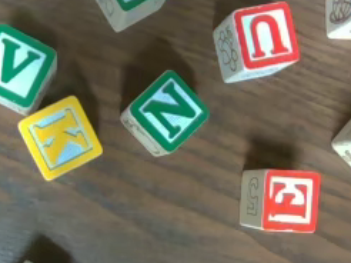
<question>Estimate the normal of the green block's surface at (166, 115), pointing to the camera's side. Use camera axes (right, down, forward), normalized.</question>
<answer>[0.25, -0.12, -0.96]</answer>
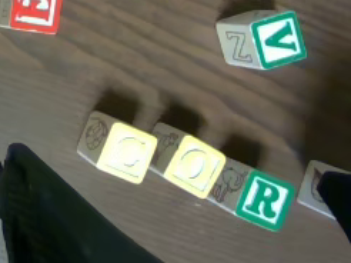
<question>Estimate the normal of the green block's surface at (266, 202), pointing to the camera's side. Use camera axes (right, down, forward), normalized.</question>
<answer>[0.53, 0.21, -0.82]</answer>
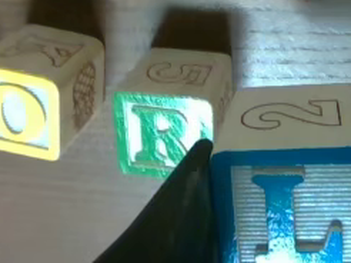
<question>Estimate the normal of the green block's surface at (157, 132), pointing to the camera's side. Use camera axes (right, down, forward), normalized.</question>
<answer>[-0.30, 0.55, -0.78]</answer>
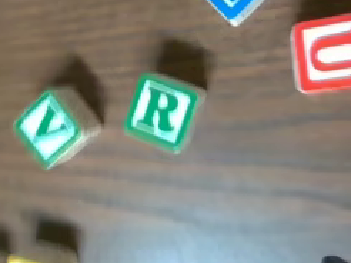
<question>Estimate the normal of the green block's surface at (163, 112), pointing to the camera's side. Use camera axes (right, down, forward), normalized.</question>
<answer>[-0.19, 0.11, -0.98]</answer>
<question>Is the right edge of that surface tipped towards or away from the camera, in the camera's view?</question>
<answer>Towards</answer>
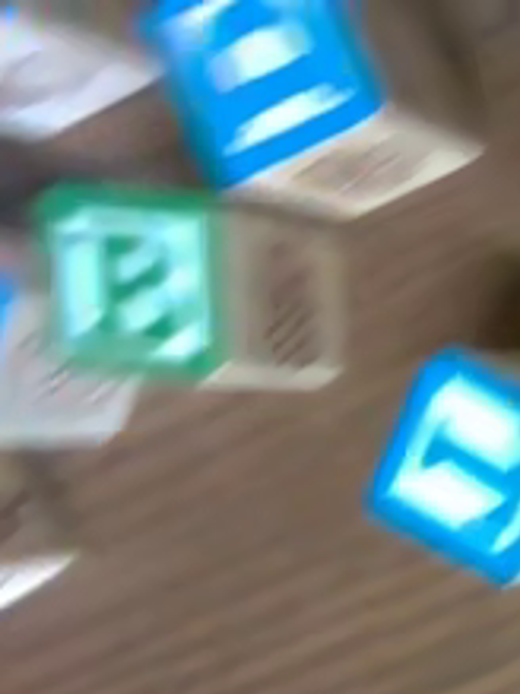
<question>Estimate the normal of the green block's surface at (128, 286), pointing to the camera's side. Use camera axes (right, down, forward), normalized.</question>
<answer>[-0.61, 0.01, -0.79]</answer>
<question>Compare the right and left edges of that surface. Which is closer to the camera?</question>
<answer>The right edge</answer>
